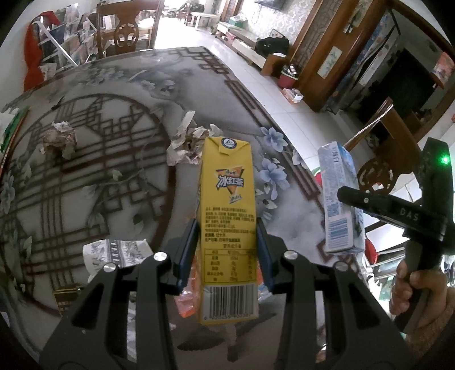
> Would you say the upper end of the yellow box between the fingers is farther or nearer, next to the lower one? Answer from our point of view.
Farther
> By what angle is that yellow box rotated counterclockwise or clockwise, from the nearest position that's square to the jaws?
Counterclockwise by 2°
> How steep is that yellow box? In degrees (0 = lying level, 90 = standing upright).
6°
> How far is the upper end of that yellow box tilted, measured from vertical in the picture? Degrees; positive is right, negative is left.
-2
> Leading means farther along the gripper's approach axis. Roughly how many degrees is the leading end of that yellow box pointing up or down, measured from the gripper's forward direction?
Up by 51°
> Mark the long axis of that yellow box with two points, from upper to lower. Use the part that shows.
(224,137) and (229,324)
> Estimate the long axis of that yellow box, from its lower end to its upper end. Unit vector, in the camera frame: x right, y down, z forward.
[-0.03, -0.93, 0.37]
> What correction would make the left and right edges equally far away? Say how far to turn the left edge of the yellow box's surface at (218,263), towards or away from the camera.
Turn it away from the camera by 13°
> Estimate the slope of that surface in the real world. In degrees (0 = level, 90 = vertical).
6°
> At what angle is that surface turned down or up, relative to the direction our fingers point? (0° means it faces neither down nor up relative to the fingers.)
Up by 40°
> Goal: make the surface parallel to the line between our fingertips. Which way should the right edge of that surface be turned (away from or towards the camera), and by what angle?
Turn it towards the camera by 15°
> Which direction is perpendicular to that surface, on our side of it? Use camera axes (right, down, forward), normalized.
[0.27, -0.36, -0.89]
